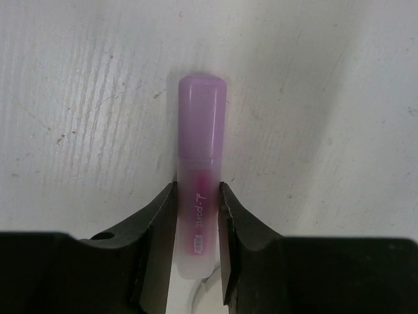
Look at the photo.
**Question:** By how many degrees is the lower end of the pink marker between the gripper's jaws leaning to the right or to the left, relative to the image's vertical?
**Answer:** 3 degrees to the left

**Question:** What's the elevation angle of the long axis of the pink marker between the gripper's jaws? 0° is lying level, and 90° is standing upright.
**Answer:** 2 degrees

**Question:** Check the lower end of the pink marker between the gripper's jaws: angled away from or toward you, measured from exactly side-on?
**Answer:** Away from me

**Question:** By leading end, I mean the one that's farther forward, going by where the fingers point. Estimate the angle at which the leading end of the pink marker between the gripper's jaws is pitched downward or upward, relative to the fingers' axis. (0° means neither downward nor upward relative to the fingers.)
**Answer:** 54 degrees upward

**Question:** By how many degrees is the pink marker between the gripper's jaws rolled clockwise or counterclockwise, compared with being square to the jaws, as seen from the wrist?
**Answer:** 4 degrees clockwise

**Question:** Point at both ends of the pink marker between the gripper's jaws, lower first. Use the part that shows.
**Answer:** (193, 278) and (204, 75)

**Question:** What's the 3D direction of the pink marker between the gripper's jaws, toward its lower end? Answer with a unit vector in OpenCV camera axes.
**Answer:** x=-0.06, y=0.97, z=0.24

